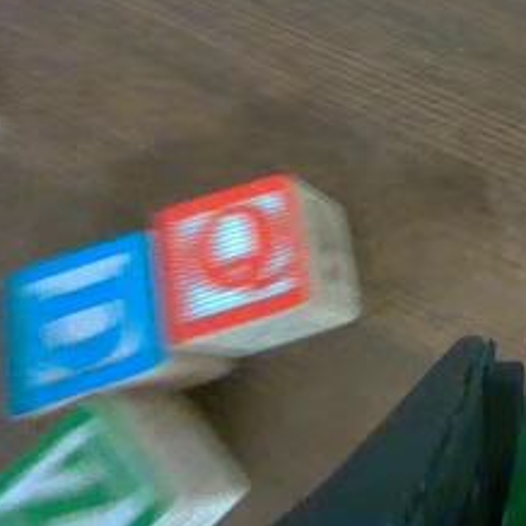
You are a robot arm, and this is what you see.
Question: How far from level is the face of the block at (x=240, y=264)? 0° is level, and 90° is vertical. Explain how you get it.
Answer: Normal (right, down, forward): x=-0.41, y=-0.14, z=-0.90
Up: x=-0.43, y=-0.17, z=-0.88
Result: 2 degrees

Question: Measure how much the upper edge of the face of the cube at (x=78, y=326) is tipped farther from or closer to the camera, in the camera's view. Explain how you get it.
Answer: Normal (right, down, forward): x=-0.41, y=-0.16, z=-0.90
Result: farther by 8 degrees

